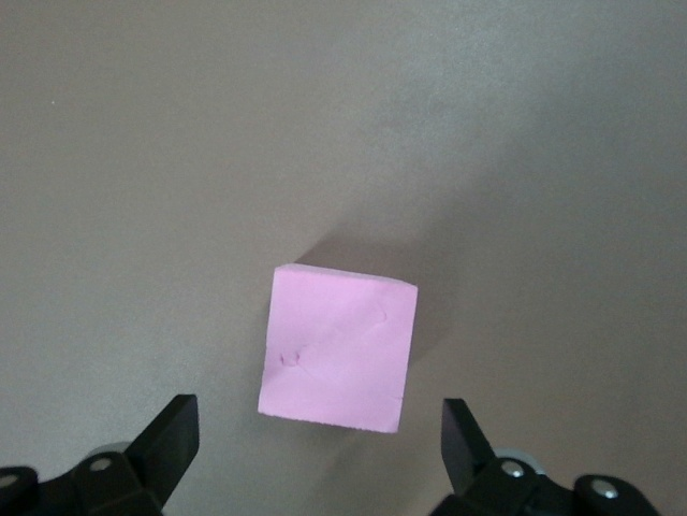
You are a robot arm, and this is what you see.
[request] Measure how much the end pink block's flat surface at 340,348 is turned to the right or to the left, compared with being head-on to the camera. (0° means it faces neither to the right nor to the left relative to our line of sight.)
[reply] Left by 2 degrees
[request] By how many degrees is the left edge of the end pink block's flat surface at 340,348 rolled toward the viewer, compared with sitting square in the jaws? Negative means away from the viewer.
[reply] -1
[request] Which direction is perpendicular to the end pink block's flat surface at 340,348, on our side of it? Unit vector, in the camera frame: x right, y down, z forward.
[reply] [-0.02, 0.01, -1.00]
